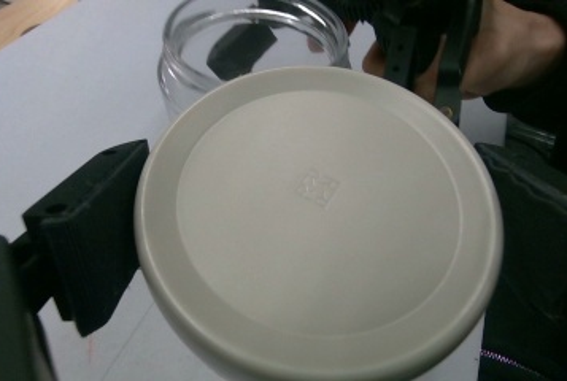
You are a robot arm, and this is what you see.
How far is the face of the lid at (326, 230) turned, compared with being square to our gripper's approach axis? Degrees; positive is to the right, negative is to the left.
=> 1
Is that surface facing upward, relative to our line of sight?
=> yes
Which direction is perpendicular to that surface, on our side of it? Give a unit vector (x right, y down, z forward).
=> (0.00, -0.46, -0.89)
